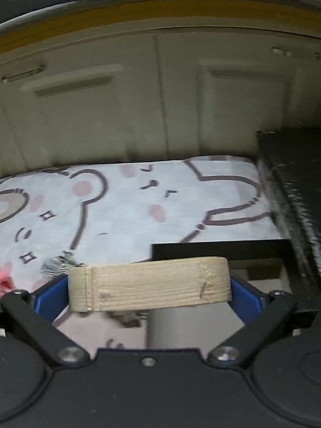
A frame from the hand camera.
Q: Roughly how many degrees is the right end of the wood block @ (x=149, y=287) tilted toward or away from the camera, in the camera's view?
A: 2° away
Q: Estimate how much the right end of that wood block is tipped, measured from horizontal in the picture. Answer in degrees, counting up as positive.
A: 6
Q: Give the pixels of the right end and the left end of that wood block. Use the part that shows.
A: (x=230, y=277) and (x=68, y=293)
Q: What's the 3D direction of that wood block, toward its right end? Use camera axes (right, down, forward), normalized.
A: (0.99, -0.08, 0.10)
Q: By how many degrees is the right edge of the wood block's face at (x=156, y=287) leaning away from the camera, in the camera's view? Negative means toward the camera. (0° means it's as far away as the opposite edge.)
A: 4
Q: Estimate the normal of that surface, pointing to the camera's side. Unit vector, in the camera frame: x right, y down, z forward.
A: (0.08, -0.28, -0.96)
